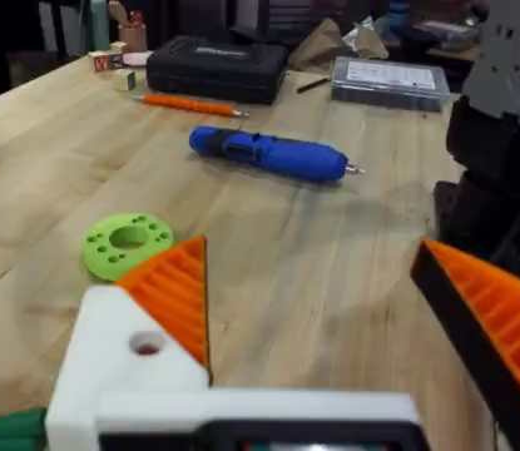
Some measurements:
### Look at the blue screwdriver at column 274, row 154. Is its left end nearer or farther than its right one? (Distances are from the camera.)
Farther.

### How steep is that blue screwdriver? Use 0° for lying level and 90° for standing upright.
1°.

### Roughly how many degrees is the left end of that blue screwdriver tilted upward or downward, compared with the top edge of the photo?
12° up.

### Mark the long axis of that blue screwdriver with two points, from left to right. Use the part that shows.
column 189, row 137 and column 363, row 173

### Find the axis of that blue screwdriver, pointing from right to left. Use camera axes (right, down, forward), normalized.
(-0.94, -0.25, 0.24)

